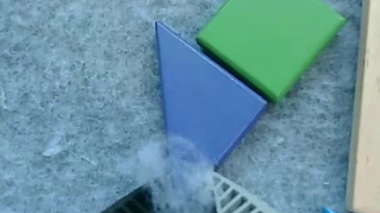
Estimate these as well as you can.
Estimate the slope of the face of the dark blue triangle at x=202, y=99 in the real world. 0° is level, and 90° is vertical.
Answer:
1°
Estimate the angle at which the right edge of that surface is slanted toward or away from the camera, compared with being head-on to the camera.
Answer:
3° toward
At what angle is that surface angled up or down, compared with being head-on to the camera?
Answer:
11° up
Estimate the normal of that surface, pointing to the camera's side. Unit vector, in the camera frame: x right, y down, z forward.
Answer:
(-0.09, -0.17, -0.98)
